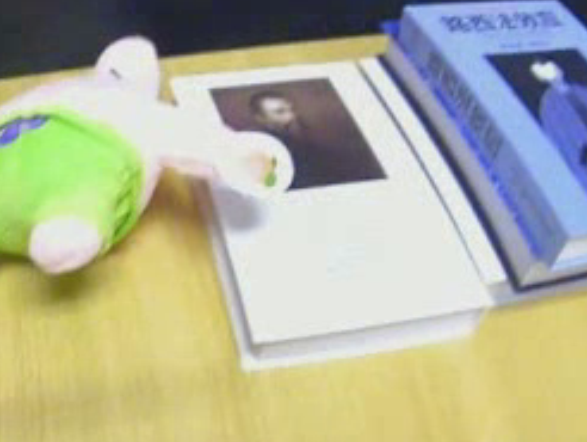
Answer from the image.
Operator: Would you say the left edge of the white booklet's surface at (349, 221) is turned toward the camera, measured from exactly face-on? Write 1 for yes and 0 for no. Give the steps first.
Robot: Normal (right, down, forward): [0.14, -0.68, -0.72]
Result: 1
